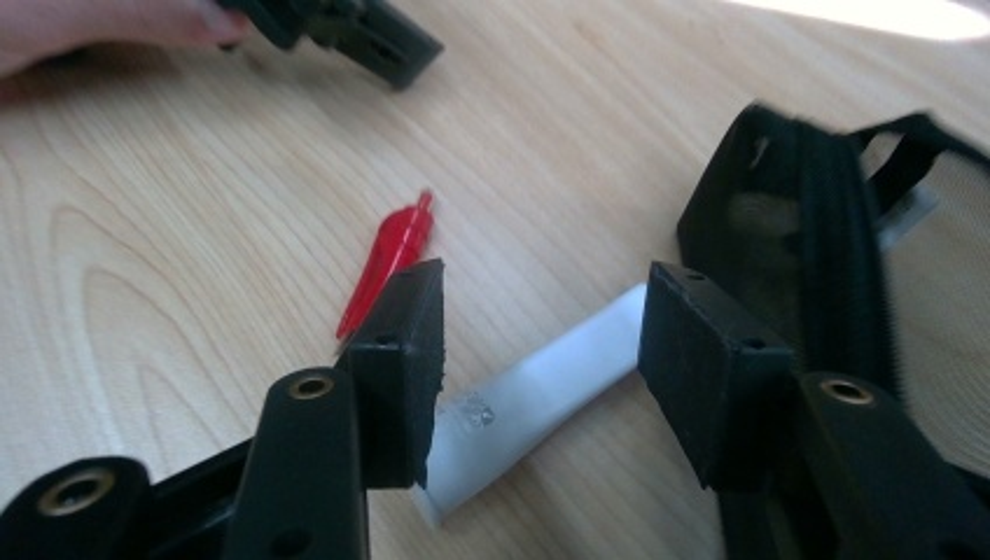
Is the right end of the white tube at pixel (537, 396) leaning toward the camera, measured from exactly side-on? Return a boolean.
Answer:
False
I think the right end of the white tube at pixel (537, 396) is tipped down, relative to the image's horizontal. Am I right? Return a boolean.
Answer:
False
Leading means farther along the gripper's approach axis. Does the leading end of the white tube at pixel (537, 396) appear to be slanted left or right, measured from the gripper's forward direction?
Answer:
Right
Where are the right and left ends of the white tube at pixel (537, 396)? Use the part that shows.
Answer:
(661, 301) and (408, 494)
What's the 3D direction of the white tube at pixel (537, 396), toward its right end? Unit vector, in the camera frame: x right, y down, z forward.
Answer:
[0.77, -0.47, 0.42]
